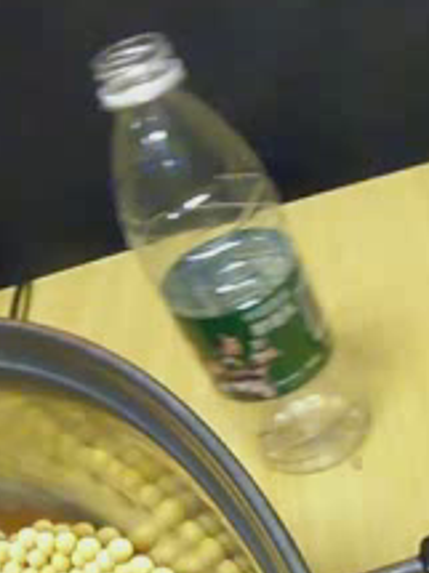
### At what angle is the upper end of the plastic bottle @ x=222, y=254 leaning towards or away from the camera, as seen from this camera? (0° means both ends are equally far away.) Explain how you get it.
Ends: upper x=125, y=39; lower x=331, y=464
Axis, lower to upper (right, down, forward): [-0.38, -0.83, -0.41]
Result: 24 deg towards the camera.

